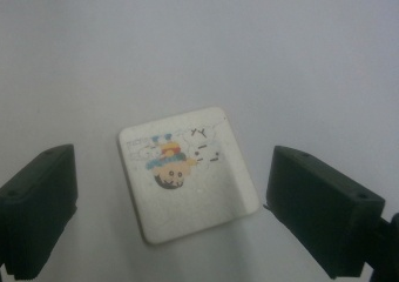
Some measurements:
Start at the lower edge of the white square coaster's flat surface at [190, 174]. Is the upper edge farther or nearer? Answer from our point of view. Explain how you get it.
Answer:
Normal (right, down, forward): (0.20, -0.29, -0.94)
Result: farther
